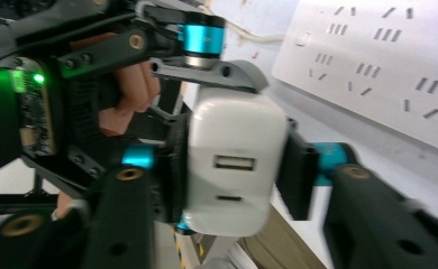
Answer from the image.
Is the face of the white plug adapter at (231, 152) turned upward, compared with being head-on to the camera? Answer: no
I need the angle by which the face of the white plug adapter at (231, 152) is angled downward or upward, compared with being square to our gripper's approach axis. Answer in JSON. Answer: {"direction": "down", "degrees": 2}
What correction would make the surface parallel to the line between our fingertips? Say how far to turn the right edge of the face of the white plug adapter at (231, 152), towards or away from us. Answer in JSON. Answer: {"turn": "away", "degrees": 7}
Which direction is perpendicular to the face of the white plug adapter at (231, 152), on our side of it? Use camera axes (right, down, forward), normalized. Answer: [-0.06, 0.34, -0.94]
